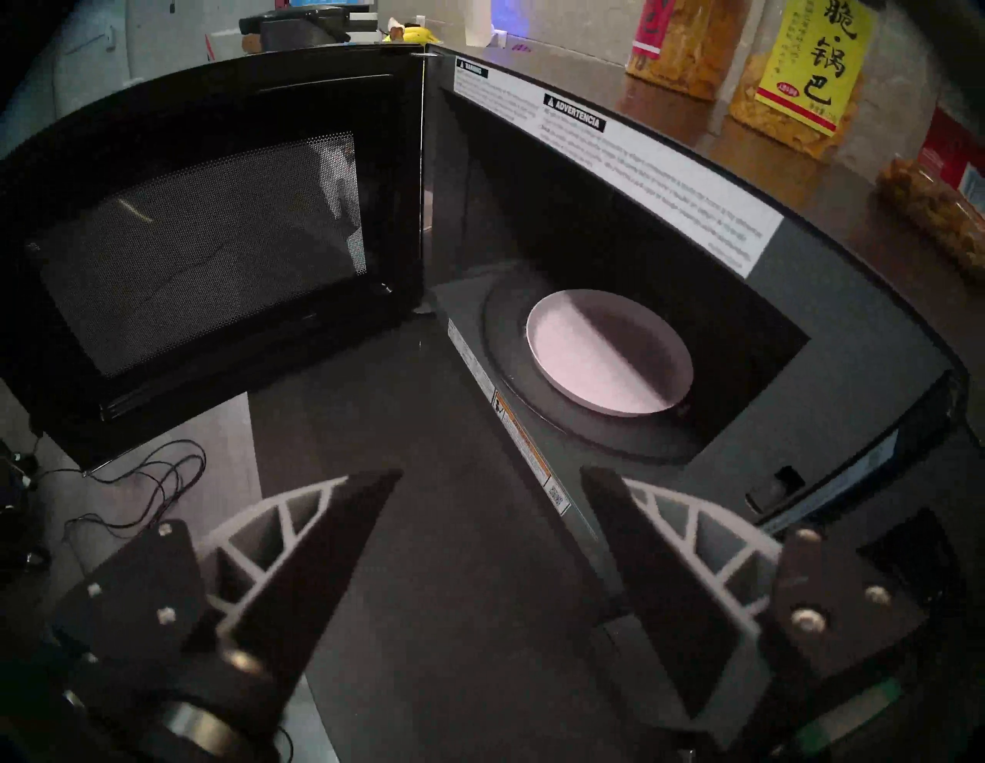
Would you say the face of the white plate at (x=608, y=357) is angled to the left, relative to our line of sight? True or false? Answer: False.
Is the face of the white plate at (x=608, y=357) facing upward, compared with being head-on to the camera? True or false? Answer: True.
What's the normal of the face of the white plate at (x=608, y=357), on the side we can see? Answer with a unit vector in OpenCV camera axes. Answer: (0.13, -0.63, -0.76)
